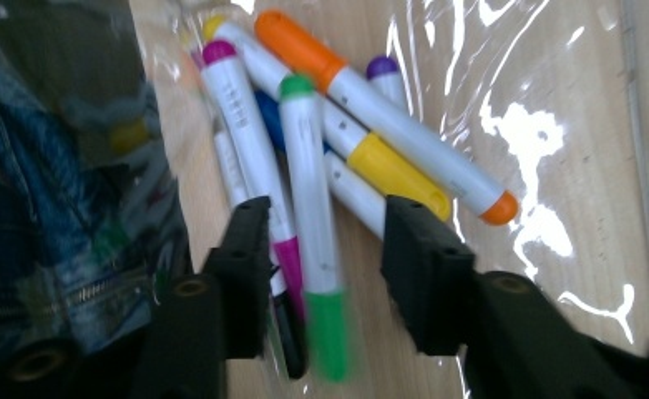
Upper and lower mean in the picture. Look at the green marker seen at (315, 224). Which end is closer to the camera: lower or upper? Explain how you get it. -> Ends: upper (297, 74); lower (334, 382)
Axis, lower to upper (right, down, forward): [-0.11, -0.98, -0.14]
Result: upper
